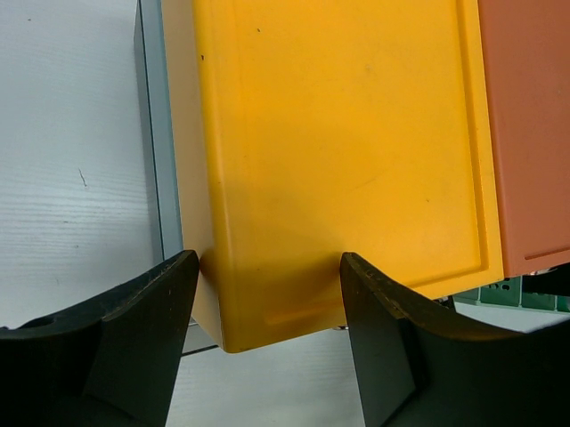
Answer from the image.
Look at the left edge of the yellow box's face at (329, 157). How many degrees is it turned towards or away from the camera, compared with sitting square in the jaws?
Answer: 23° towards
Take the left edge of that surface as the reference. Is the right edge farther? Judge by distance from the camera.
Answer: yes
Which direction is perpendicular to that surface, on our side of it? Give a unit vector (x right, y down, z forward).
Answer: (0.39, -0.02, -0.92)
